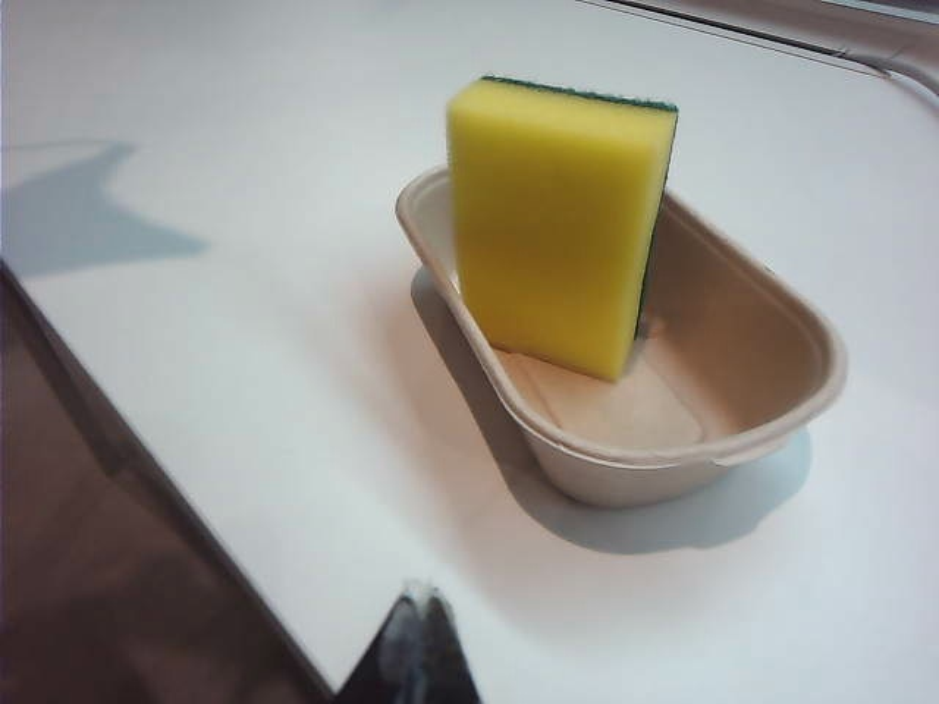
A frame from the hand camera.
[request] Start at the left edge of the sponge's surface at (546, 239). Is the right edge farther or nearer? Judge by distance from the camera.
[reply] nearer
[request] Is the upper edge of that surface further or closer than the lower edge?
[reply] closer
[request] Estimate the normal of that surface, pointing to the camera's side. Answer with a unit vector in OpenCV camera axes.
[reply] (-0.44, 0.65, -0.62)
